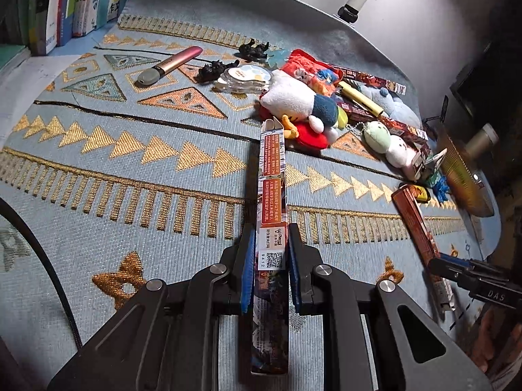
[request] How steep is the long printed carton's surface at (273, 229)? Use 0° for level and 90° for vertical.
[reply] 28 degrees
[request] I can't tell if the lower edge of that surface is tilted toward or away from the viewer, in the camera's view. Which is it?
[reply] Toward
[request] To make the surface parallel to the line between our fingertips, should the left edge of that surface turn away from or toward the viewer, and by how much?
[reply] Turn it 7 degrees toward the viewer
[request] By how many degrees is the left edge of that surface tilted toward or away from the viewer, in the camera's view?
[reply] 5 degrees away
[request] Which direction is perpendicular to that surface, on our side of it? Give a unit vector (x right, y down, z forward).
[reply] x=-0.14, y=-0.50, z=-0.86
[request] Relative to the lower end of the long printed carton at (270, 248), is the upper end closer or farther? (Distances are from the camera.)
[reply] Farther
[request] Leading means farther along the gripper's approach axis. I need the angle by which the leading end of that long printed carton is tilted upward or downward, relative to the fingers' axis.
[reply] 39 degrees up
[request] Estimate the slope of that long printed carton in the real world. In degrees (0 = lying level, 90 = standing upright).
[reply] 1 degree
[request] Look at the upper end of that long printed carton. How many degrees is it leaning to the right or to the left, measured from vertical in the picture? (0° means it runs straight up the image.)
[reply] 1 degree right
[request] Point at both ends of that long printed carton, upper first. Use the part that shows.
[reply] (272, 118) and (268, 374)
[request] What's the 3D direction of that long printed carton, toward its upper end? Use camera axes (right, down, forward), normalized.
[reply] x=0.04, y=-0.86, z=0.51
